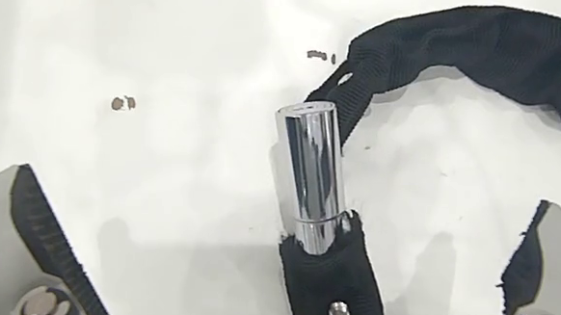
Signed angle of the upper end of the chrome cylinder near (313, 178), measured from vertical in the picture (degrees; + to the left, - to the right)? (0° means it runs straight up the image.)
3

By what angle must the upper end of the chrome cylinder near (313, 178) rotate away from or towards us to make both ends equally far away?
Turn it away from us by 21 degrees.

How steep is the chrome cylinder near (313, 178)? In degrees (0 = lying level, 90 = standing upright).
34 degrees.

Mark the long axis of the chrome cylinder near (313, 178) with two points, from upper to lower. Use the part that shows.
(309, 102) and (316, 254)

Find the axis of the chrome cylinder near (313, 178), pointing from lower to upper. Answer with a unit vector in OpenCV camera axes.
(-0.06, -0.95, -0.30)

